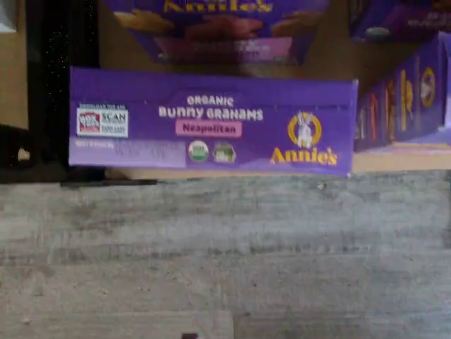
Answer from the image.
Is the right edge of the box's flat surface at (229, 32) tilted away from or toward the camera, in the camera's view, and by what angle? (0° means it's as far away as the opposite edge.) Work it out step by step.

Normal (right, down, forward): x=-0.02, y=1.00, z=0.00
Result: Toward the camera by 4°

